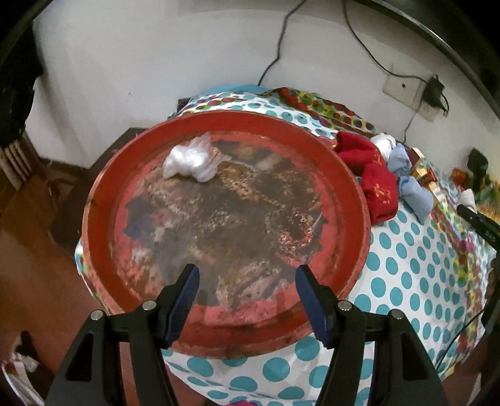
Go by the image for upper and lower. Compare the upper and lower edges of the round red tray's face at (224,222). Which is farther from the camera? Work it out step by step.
Normal (right, down, forward): (0.08, -0.61, -0.79)
Result: upper
